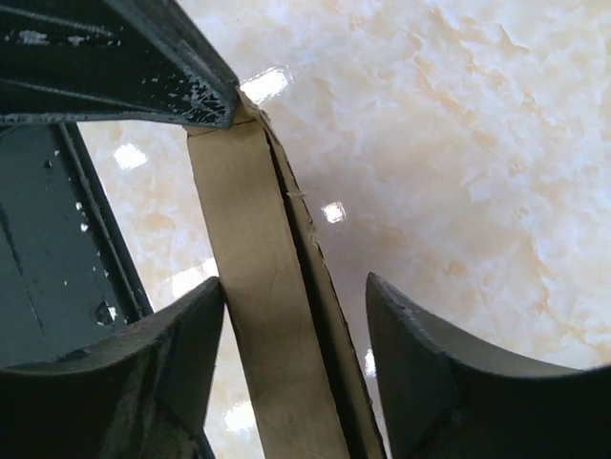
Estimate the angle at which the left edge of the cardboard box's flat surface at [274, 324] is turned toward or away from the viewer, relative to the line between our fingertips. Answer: Away by 12°
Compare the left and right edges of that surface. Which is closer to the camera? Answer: Right
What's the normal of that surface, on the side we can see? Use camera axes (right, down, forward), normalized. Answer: (-0.19, 0.01, -0.98)
